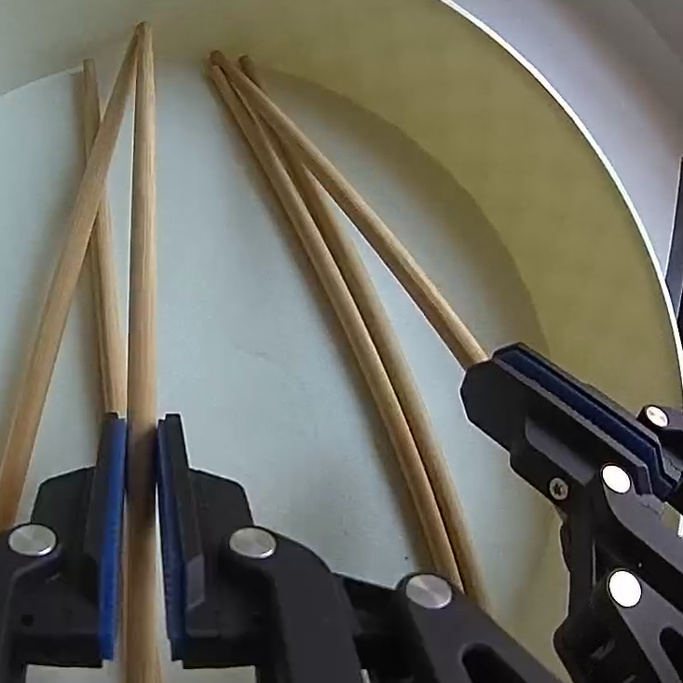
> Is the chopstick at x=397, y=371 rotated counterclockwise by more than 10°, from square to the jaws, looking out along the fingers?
yes
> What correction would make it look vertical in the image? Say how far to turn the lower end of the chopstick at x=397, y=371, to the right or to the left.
turn it 23° left
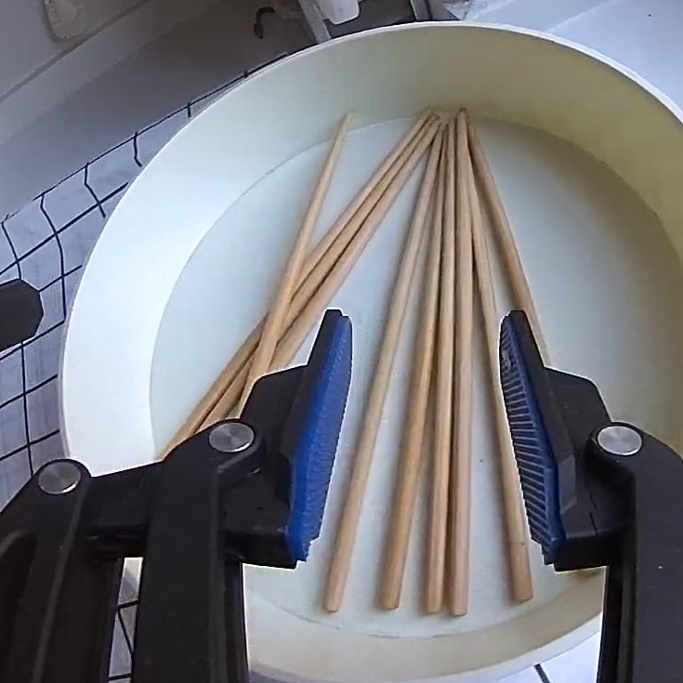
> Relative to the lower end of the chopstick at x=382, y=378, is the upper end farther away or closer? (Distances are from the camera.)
farther away
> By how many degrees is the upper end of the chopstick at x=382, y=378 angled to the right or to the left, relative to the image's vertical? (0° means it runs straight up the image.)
13° right
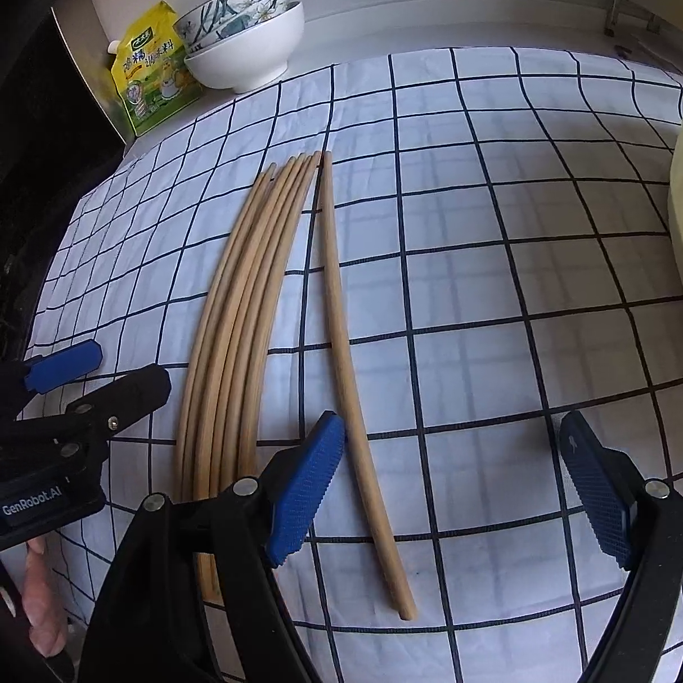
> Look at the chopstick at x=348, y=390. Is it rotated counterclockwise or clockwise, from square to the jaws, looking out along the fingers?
CCW
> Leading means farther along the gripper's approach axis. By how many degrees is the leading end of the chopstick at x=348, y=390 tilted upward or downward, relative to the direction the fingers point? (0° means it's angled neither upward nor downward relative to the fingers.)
52° up
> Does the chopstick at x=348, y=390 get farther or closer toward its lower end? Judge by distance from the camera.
closer
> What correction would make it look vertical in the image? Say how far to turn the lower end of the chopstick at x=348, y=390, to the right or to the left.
turn it 10° left
